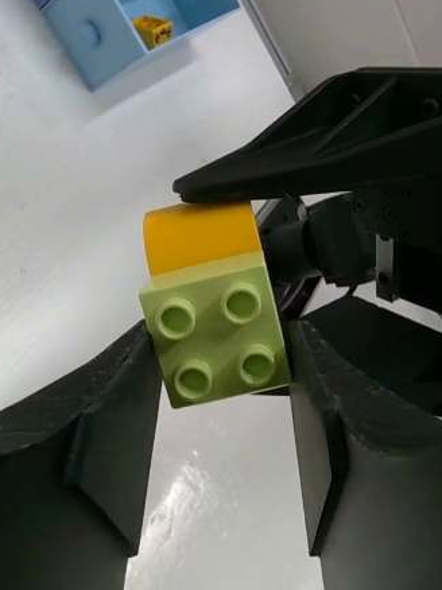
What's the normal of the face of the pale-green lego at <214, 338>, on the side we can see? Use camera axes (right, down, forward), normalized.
x=-0.02, y=0.23, z=-0.97
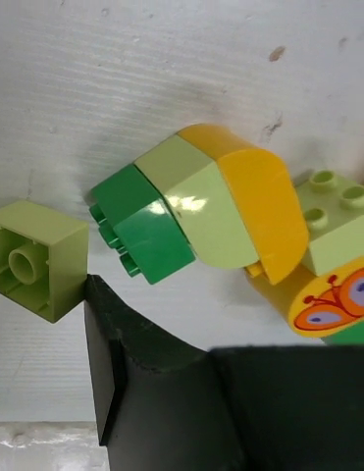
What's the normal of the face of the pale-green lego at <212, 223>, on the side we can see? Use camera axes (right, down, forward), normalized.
x=0.38, y=0.49, z=-0.78
